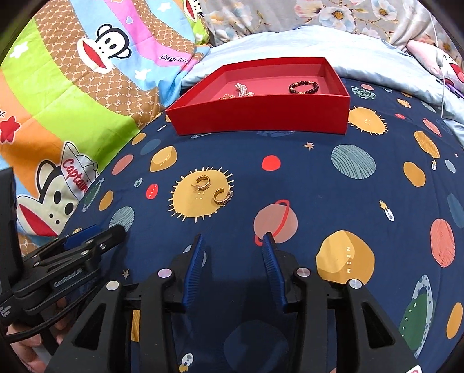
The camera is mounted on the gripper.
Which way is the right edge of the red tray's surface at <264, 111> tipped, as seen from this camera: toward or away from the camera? toward
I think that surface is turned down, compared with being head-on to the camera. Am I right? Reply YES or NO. YES
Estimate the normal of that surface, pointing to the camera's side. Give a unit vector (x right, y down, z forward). [-0.30, 0.79, -0.53]
